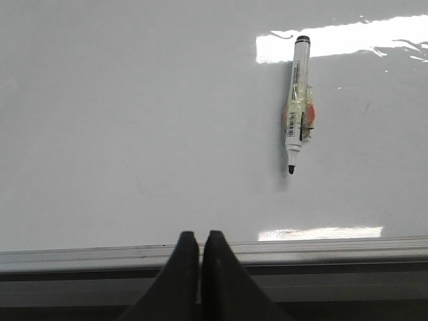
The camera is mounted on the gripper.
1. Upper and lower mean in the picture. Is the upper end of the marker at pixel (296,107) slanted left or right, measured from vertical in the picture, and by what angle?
right by 5°
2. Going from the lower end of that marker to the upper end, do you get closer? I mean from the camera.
nope
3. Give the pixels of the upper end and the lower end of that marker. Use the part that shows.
(303,35) and (290,173)
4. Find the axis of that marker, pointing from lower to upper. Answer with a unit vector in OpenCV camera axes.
(0.14, -0.96, 0.23)
